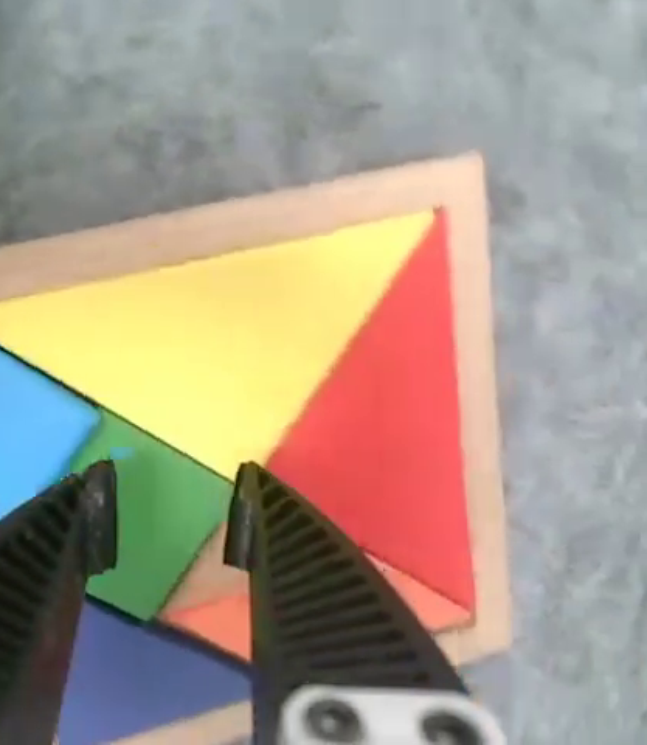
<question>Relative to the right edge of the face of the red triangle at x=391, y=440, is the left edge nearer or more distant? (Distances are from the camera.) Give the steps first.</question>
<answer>Normal (right, down, forward): [0.43, 0.22, -0.88]
Result: Nearer.</answer>
